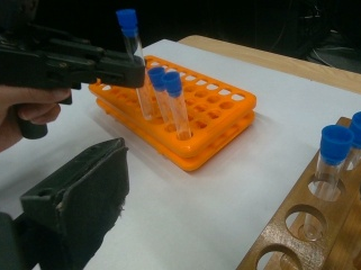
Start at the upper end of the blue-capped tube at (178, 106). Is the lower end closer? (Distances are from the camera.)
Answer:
no
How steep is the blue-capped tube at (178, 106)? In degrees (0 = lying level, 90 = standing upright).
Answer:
85°
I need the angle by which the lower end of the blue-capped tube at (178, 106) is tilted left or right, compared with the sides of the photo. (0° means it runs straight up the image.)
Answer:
12° right
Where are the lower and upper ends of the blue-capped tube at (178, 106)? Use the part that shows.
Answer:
(185, 139) and (170, 71)
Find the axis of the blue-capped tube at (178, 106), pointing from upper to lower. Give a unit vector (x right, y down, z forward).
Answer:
[0.16, 0.70, 0.70]
